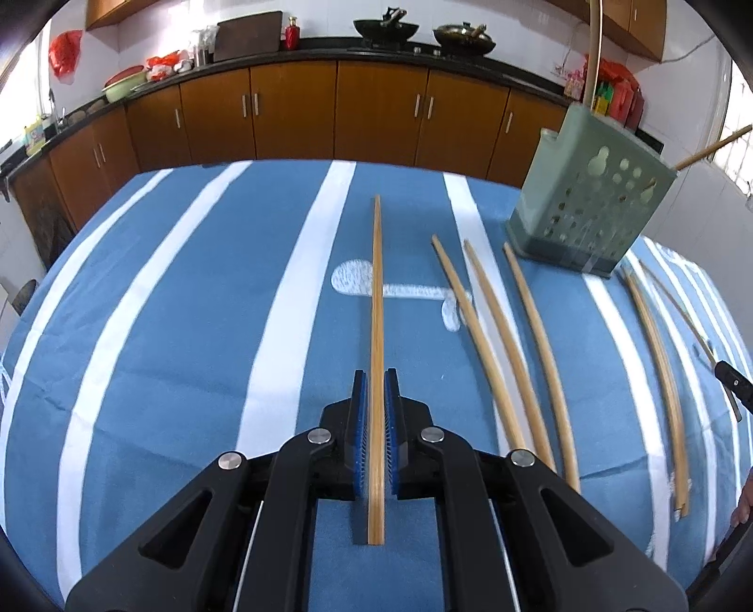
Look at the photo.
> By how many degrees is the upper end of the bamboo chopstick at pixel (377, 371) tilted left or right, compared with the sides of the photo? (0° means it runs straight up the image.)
0 degrees
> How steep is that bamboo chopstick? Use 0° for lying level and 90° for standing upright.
4 degrees
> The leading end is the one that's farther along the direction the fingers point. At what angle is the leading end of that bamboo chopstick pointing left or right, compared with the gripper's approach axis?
1 degree right
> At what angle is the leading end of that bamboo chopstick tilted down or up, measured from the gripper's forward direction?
32 degrees up
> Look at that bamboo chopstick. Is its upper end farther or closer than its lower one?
Farther
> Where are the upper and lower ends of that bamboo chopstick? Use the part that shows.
(377, 195) and (376, 544)
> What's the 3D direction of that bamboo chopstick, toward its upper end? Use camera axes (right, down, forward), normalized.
[0.01, -0.73, 0.68]
